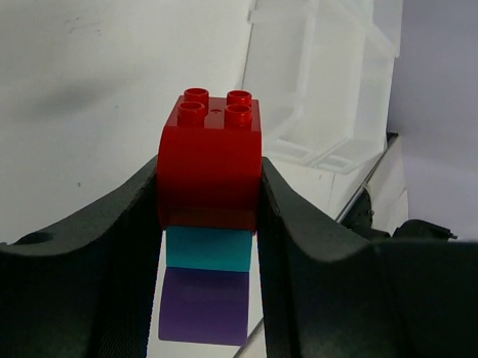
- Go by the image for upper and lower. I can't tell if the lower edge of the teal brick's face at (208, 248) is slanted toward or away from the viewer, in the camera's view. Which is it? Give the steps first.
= Normal (right, down, forward): [0.01, 0.63, -0.78]
Result: Away
